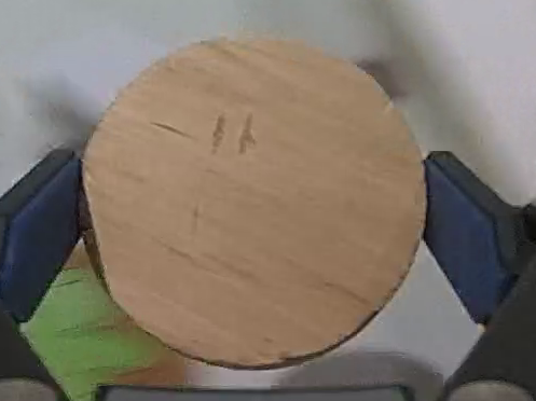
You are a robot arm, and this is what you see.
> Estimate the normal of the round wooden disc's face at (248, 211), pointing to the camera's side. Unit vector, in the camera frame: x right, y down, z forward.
x=0.02, y=-0.17, z=-0.99
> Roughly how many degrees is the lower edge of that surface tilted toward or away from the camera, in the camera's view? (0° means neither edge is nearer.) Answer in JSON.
{"direction": "toward", "degrees": 9}
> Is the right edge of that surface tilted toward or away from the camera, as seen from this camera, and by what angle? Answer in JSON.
{"direction": "none", "degrees": 0}
